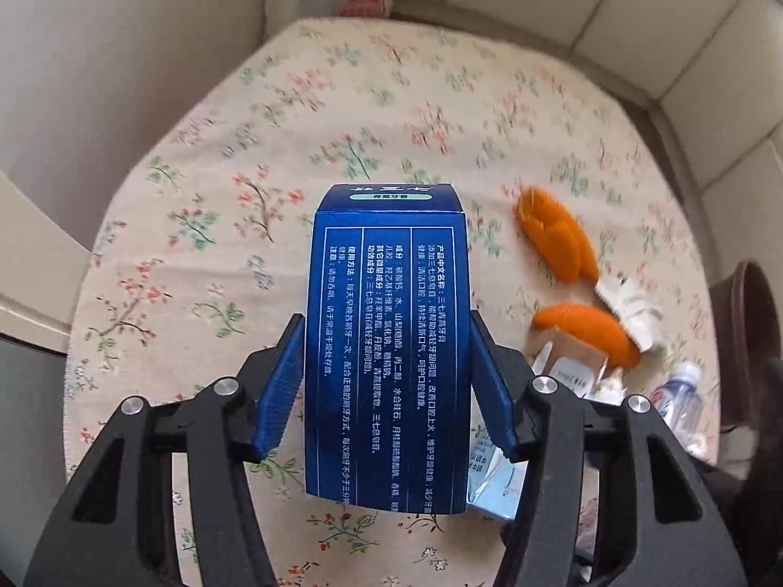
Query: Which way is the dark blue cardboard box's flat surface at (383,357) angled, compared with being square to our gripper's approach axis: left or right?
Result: Left.
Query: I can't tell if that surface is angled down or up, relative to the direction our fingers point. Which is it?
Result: Up.
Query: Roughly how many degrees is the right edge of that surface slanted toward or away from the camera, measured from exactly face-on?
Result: 8° toward the camera.
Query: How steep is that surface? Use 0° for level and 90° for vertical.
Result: 17°.
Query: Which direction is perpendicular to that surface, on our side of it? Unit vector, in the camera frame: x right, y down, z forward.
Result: [-0.11, -0.18, -0.98]
